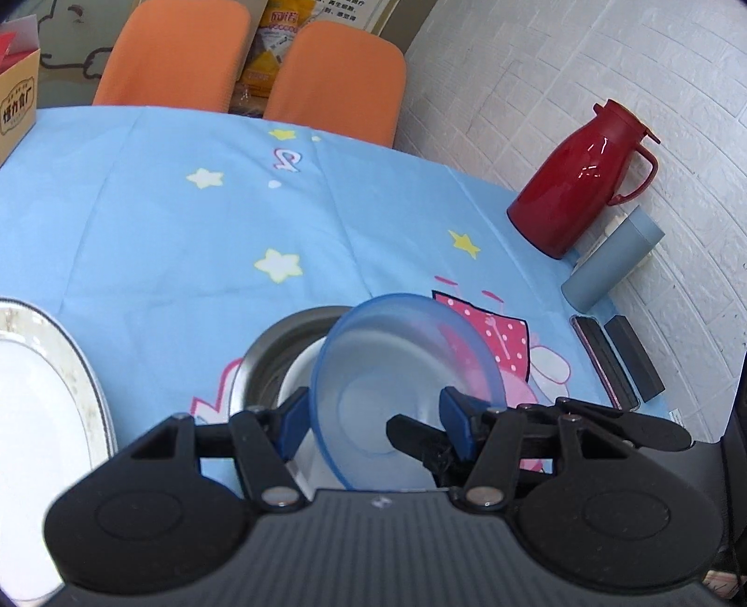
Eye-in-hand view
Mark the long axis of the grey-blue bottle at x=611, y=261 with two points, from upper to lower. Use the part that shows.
x=651, y=218 and x=569, y=303
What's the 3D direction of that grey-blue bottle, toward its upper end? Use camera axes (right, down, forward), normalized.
x=0.38, y=-0.62, z=-0.69
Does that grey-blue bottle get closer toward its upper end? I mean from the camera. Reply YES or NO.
YES
